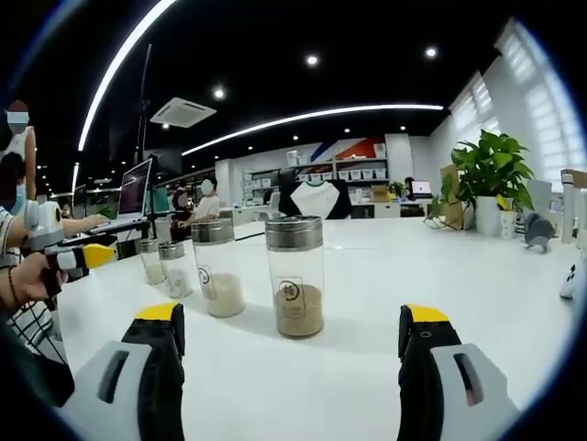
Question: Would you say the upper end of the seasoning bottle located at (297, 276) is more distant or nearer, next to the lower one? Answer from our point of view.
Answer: Nearer.

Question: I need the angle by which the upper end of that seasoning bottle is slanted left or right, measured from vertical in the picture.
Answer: 3° left.

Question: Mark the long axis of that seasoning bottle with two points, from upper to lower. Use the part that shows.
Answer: (293, 216) and (300, 336)

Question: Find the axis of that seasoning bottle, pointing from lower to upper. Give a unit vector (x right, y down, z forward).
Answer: [-0.06, -0.99, -0.09]

